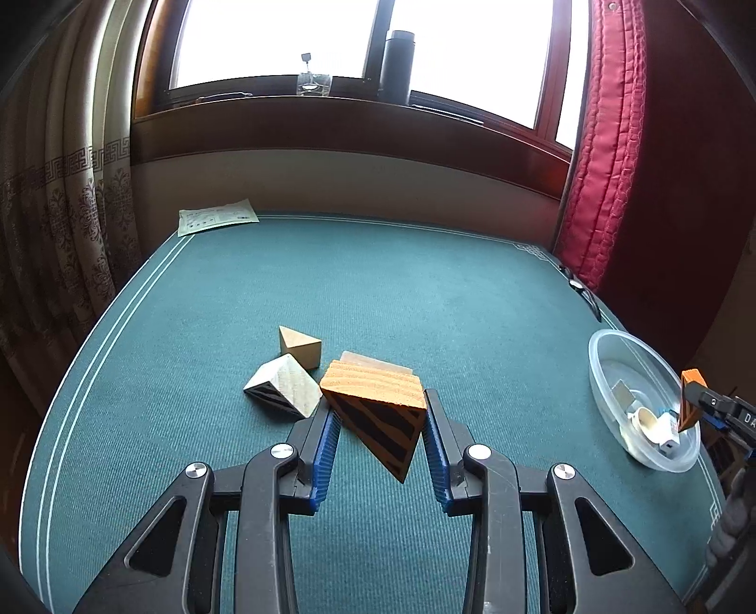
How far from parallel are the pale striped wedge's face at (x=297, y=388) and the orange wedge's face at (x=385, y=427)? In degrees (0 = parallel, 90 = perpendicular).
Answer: 72°.
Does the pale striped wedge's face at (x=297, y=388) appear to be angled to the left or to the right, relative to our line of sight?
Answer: To the right.
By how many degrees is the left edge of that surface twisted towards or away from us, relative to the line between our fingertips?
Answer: Towards us by 49°.
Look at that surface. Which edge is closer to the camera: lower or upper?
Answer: The lower edge.
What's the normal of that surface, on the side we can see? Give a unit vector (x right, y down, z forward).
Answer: [0.76, -0.36, -0.54]
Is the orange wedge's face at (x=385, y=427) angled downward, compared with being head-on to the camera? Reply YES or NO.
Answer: YES
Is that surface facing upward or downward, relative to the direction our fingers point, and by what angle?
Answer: Downward by 6°.
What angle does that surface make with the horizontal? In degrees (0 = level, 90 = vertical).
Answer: 73°.
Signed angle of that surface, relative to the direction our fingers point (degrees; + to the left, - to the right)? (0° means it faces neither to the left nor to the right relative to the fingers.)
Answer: 8
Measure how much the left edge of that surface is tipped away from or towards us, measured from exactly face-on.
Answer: Away from us by 8°.
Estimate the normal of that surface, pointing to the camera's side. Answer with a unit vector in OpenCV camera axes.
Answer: [-0.12, 0.31, -0.94]
